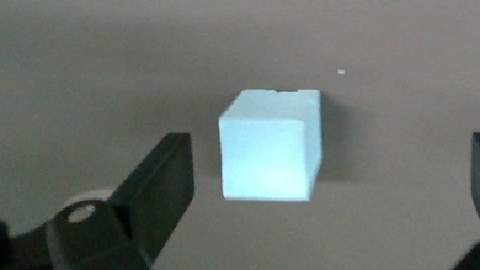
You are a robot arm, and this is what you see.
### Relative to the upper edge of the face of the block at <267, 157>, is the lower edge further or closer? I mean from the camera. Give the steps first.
Normal (right, down, forward): x=-0.25, y=0.43, z=-0.87
Result: Further.

